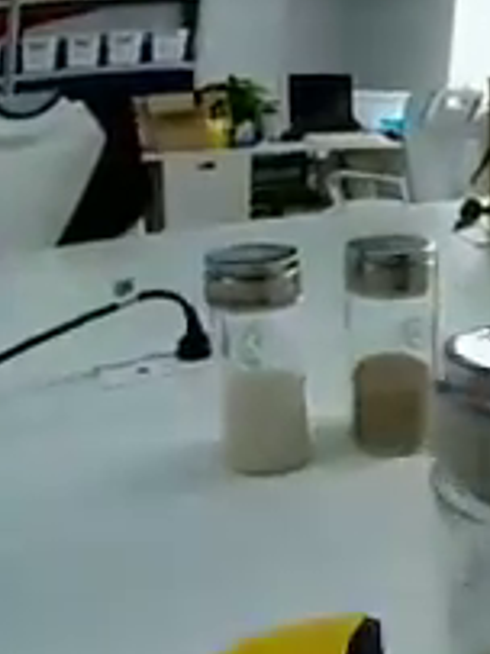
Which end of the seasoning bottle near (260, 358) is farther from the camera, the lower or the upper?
Lower
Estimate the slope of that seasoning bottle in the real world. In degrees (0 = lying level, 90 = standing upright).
88 deg
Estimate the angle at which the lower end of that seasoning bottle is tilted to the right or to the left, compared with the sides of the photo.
5 deg right
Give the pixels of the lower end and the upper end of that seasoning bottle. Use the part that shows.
(274, 474) and (253, 243)
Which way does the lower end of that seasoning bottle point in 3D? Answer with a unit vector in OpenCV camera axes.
(0.08, 0.95, 0.29)
